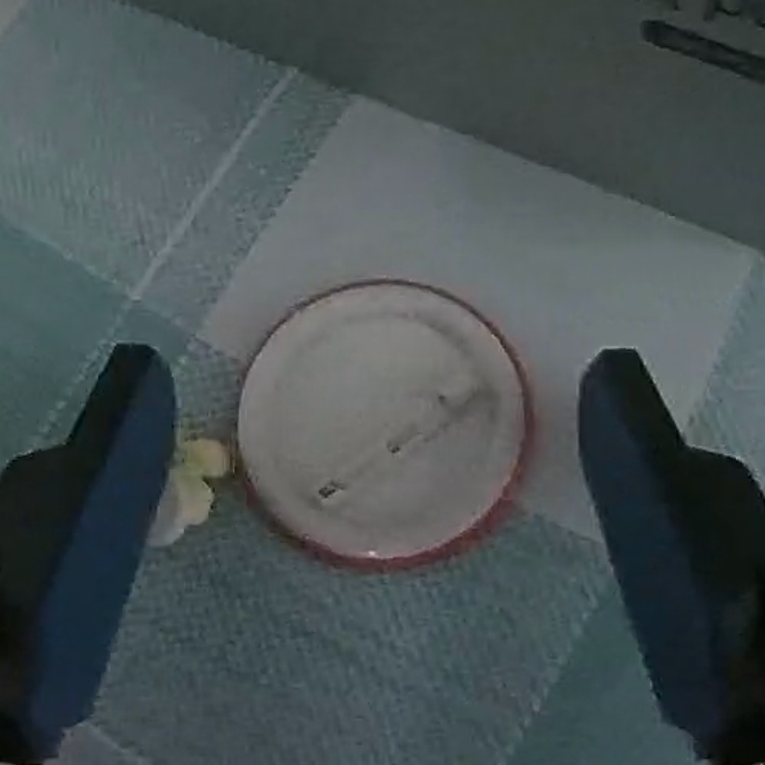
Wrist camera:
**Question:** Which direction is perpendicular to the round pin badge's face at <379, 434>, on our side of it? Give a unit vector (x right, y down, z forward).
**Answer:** x=-0.08, y=-0.29, z=-0.95

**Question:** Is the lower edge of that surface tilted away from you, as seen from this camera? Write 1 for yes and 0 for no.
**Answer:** 0

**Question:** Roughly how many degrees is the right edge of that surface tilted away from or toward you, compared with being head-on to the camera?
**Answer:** toward by 5°

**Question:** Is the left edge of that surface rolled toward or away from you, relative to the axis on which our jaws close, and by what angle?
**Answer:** away by 5°

